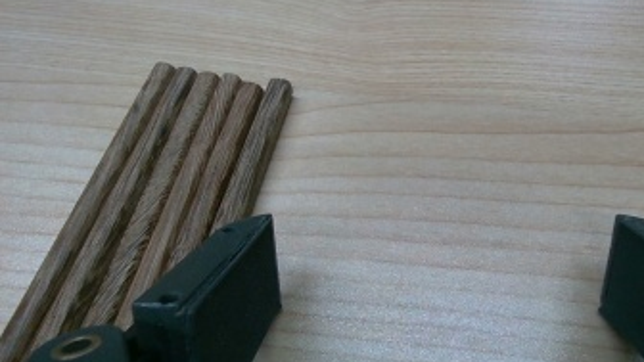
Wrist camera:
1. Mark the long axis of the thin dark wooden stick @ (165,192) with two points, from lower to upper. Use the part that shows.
(95,327) and (227,72)
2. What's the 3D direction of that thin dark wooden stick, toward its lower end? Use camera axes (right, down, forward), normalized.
(-0.26, 0.84, -0.48)
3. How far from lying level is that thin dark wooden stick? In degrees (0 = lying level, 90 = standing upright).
0 degrees
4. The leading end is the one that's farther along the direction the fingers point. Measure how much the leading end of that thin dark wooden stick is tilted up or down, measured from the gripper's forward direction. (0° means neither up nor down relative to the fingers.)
Up by 44 degrees
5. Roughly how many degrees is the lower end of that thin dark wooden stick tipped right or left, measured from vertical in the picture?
Left by 27 degrees
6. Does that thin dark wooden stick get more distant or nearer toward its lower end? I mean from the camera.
Nearer
